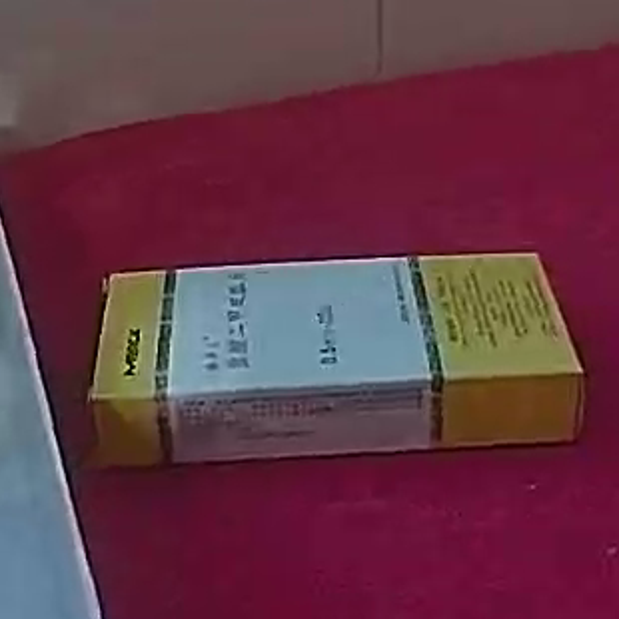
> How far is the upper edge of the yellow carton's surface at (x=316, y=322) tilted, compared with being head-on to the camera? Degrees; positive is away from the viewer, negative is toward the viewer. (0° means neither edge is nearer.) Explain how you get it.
Normal (right, down, forward): x=-0.03, y=-0.83, z=-0.56
Result: 55
